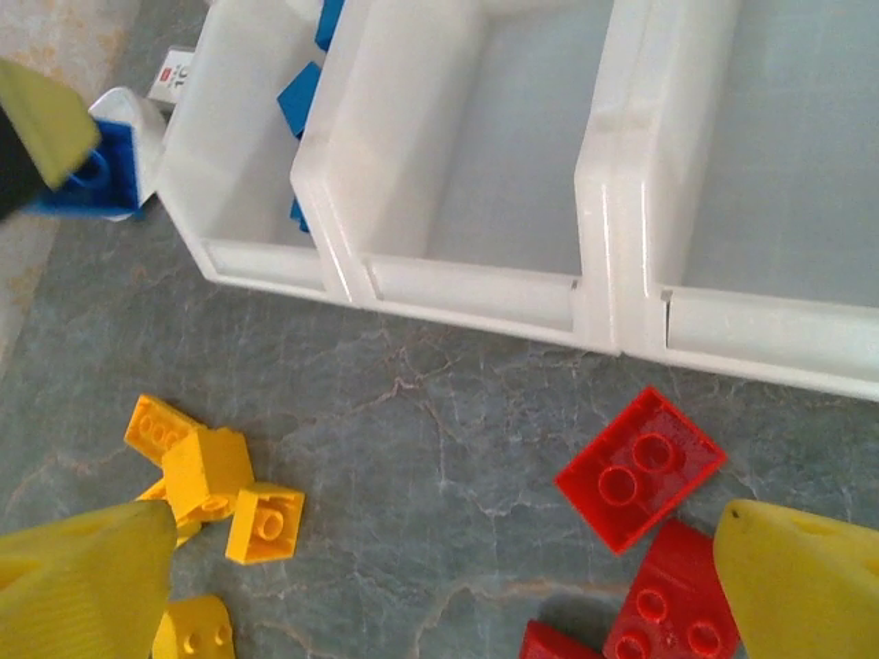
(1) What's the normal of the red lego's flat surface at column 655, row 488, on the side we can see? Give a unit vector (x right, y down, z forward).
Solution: [-0.52, -0.26, -0.81]
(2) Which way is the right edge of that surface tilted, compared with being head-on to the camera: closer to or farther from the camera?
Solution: Closer
